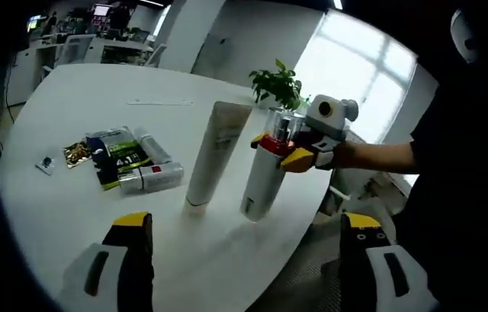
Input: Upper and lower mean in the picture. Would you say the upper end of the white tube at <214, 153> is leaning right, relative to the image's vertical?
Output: yes
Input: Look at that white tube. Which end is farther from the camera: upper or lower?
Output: lower
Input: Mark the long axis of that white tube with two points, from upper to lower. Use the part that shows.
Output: <237, 100> and <194, 207>
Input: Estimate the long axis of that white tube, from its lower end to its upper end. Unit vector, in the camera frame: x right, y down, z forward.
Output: [0.41, -0.79, -0.47]
